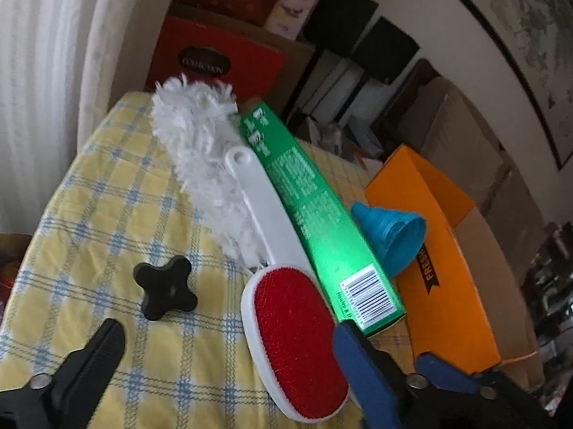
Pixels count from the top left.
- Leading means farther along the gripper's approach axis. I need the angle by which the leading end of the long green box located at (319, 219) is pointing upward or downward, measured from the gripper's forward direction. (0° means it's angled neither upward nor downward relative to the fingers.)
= 43 degrees up.
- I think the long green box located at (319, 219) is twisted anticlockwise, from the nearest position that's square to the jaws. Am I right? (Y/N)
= Y
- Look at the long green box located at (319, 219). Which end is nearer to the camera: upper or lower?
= Lower.
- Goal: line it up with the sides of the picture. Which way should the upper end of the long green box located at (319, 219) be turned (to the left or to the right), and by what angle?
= Turn it 29 degrees right.
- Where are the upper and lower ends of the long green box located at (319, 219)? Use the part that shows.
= (251, 110) and (375, 333)
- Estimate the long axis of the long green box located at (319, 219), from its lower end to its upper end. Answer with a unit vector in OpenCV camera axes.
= (-0.39, -0.77, 0.51)
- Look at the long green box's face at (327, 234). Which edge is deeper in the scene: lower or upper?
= Upper.
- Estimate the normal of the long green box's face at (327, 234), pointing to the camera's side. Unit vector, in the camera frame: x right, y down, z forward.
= (-0.41, -0.36, -0.84)
